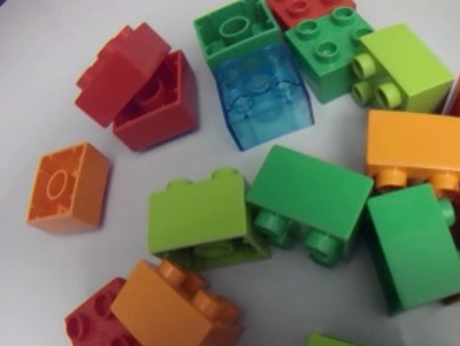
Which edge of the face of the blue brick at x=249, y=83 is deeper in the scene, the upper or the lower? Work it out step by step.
Normal (right, down, forward): x=-0.30, y=-0.35, z=-0.89
Result: upper
